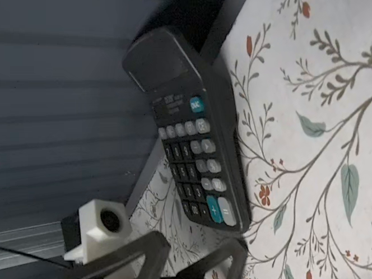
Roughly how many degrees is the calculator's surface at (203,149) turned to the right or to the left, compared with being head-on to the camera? 57° left
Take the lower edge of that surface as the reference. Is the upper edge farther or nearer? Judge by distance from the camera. Nearer
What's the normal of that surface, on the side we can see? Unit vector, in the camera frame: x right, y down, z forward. (-0.82, 0.26, -0.50)
